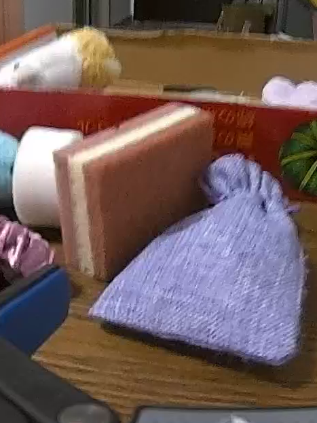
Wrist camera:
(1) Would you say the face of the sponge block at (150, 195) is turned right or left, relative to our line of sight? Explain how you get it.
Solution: Normal (right, down, forward): (0.71, 0.28, -0.65)
Result: Right.
